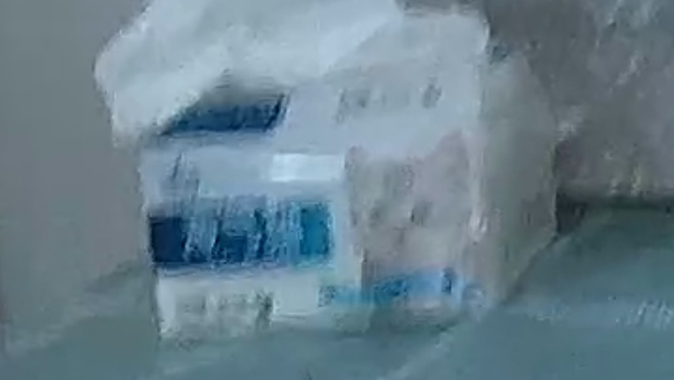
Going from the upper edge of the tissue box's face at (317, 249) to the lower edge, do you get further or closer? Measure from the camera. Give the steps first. Normal (right, down, forward): (-0.38, 0.24, -0.89)
Result: further
